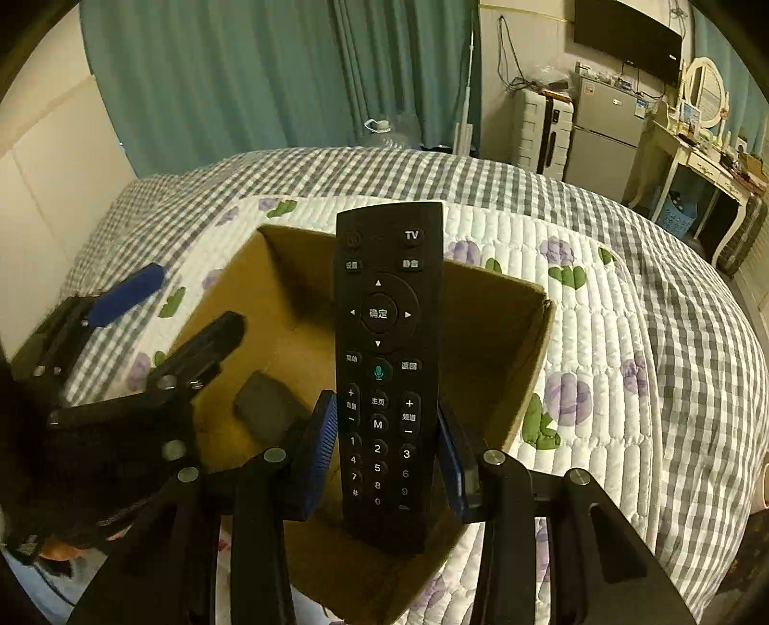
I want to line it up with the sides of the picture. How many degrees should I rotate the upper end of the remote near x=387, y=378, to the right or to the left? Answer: turn it left by 1 degree
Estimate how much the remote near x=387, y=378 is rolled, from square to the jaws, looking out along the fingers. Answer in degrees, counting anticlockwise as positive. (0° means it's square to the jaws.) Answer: -1
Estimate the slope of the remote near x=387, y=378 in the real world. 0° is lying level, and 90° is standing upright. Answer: 35 degrees
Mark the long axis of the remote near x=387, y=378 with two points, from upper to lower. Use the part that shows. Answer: x=389, y=200 and x=383, y=554
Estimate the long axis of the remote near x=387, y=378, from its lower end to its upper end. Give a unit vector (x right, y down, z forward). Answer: [0.01, -1.00, -0.01]
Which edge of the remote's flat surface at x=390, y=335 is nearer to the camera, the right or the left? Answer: right
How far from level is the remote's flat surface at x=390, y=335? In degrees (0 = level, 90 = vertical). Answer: 38 degrees
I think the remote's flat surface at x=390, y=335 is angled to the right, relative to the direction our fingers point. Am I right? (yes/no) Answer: no
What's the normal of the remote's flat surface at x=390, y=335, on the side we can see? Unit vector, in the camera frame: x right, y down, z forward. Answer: [-0.34, 0.02, -0.94]
